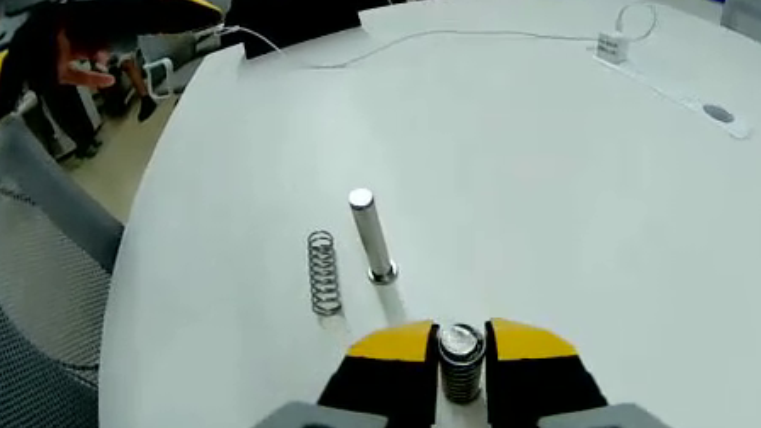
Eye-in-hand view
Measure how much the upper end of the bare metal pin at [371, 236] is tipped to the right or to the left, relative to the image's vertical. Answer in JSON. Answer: {"direction": "left", "degrees": 17}
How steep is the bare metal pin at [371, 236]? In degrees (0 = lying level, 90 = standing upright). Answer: 90 degrees
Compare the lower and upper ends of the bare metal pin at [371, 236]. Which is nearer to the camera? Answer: the upper end
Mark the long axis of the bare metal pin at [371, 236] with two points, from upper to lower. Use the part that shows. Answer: [358, 188] and [386, 283]
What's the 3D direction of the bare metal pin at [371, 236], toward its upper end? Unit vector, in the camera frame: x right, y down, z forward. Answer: x=-0.17, y=-0.71, z=-0.68
